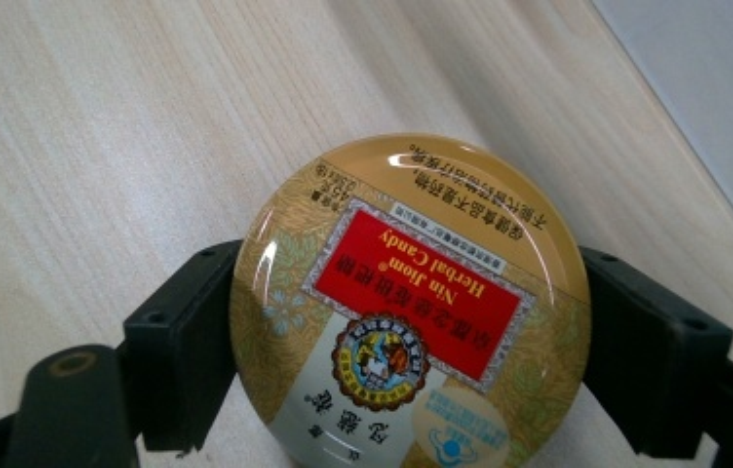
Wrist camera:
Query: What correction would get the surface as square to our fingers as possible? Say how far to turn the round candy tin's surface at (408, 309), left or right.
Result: Turn it 1 degree right
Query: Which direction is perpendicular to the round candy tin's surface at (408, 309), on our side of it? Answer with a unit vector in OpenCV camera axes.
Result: x=0.02, y=-0.12, z=-0.99
